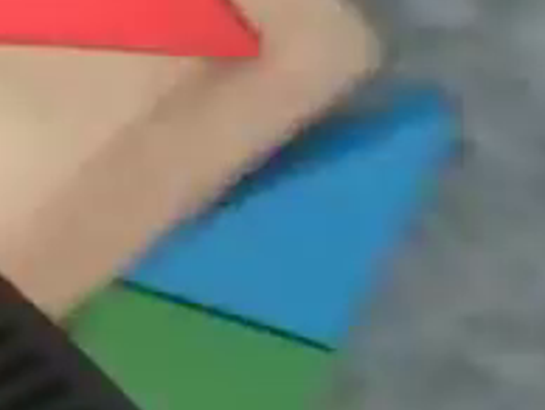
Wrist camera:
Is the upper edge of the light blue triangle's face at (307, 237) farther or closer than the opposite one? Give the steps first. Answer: Normal (right, down, forward): (0.37, 0.41, -0.83)
Result: Closer
